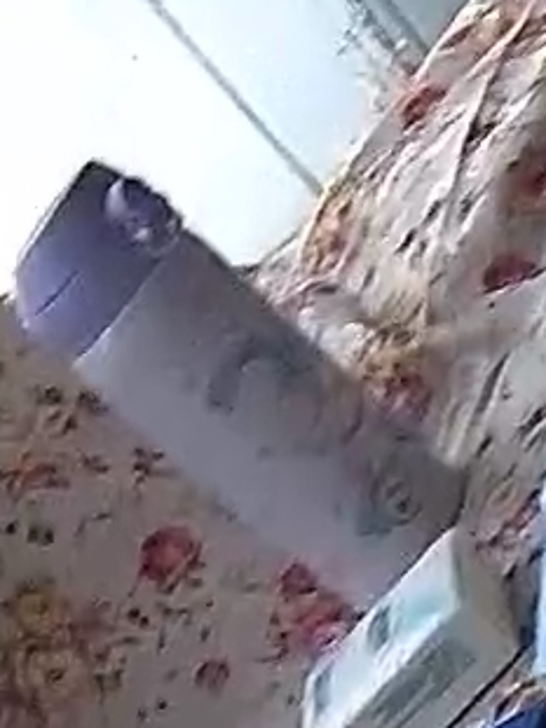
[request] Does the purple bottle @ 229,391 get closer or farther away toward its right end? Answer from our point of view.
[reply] Farther away
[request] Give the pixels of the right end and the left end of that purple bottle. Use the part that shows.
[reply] 422,561 and 44,217
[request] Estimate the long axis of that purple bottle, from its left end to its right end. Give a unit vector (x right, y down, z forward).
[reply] [0.74, 0.64, 0.21]
